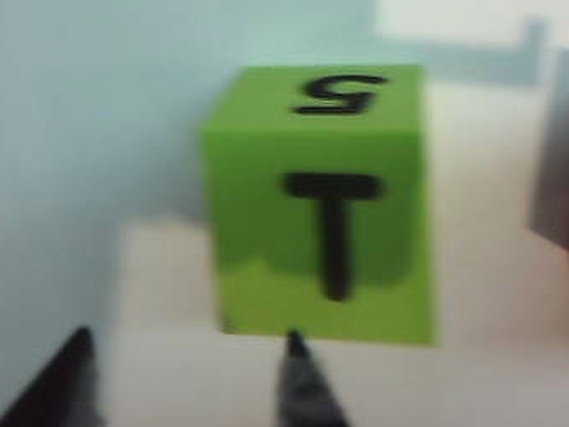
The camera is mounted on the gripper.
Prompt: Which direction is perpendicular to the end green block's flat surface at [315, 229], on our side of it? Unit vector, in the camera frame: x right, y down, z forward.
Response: (-0.16, 0.44, -0.88)

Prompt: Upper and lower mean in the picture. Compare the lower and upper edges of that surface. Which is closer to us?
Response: The upper edge.

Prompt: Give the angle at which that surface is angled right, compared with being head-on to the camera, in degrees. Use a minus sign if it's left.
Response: -8

